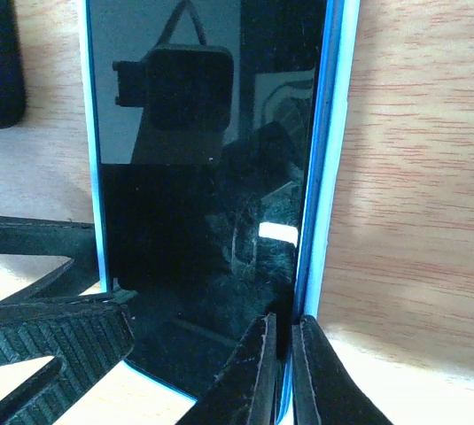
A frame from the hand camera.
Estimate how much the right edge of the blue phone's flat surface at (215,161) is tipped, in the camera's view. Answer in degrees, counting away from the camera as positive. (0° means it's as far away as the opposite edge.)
-33

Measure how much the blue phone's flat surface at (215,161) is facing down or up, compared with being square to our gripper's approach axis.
10° up

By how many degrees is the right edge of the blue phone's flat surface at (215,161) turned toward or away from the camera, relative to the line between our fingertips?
21° toward

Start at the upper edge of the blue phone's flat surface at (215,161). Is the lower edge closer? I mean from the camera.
nope

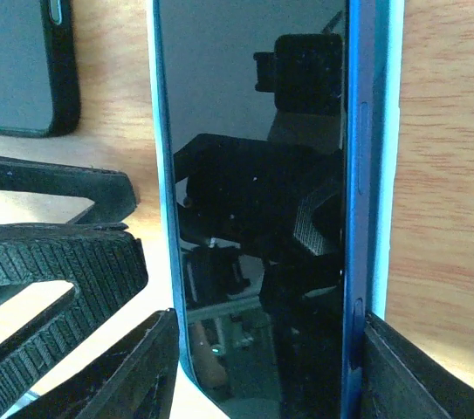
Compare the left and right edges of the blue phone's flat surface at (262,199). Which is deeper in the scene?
left

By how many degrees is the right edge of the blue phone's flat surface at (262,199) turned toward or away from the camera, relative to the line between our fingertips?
34° toward

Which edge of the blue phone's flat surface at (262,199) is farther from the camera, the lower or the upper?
lower

